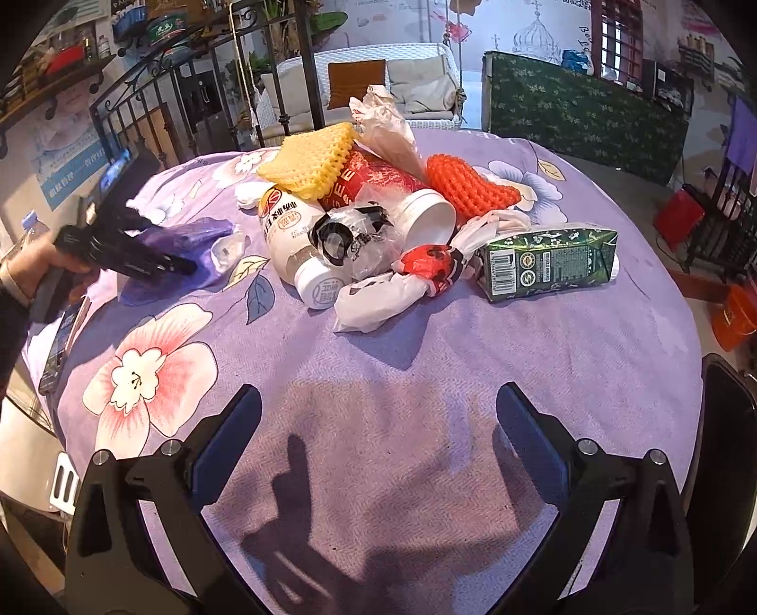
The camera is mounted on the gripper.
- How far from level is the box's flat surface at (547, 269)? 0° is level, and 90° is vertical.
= 64 degrees
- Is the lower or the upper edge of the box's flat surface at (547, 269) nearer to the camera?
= the upper edge
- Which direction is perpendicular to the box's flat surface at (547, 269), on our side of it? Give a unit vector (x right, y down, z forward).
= [-0.05, 0.37, -0.93]
